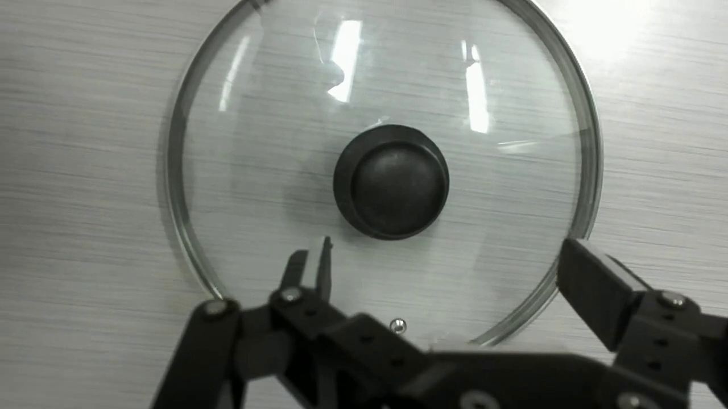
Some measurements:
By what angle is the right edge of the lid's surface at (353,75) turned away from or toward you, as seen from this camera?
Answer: away from me by 1 degree
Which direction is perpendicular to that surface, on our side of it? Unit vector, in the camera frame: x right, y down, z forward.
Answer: [0.05, 0.16, -0.99]
